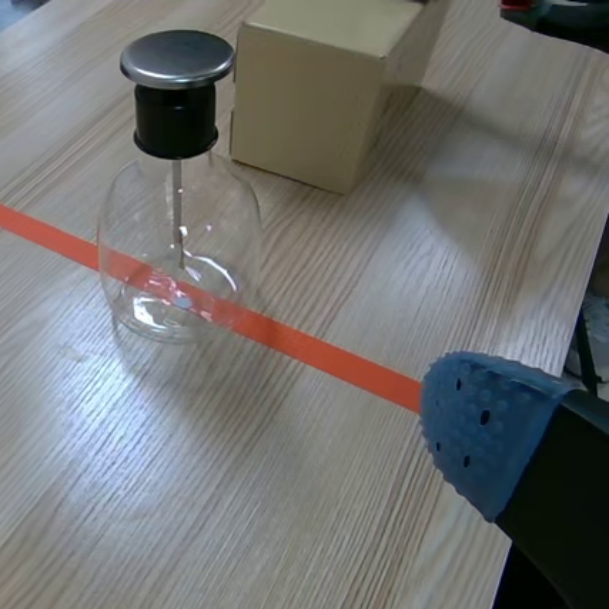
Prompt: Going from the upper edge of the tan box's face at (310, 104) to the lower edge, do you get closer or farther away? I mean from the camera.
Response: Farther away.

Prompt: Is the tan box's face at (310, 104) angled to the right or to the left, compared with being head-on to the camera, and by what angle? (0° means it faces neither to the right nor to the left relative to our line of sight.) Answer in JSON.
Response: {"direction": "left", "degrees": 23}

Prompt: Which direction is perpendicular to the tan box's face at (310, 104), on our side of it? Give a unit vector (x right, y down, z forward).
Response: [-0.37, 0.65, -0.66]

